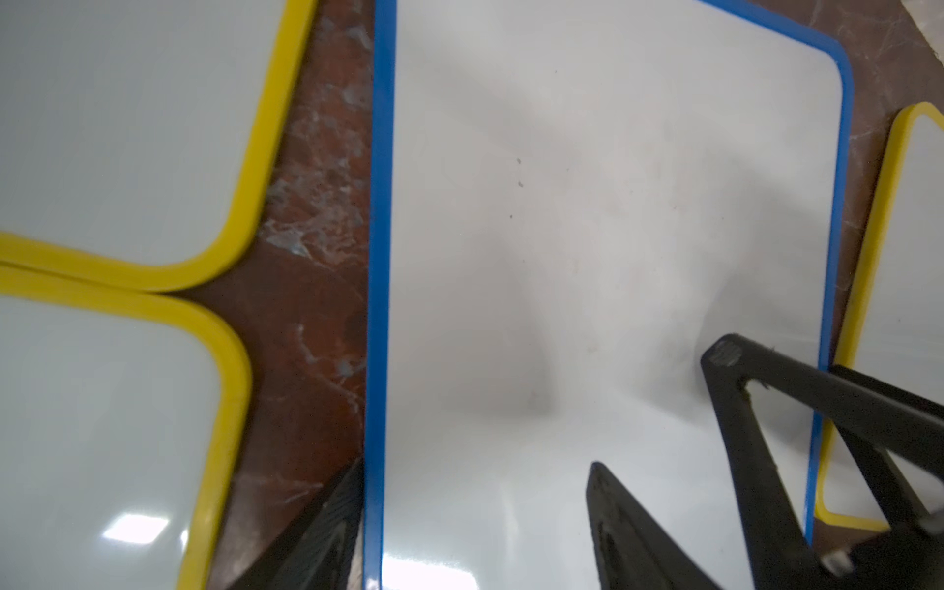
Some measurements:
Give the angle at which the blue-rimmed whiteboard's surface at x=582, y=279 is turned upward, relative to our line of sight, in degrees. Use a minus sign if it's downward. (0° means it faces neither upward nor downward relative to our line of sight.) -1
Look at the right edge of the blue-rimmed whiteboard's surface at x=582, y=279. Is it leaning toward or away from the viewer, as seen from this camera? away
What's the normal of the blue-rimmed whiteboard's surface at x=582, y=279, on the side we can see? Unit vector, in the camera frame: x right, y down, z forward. x=0.32, y=0.06, z=-0.95
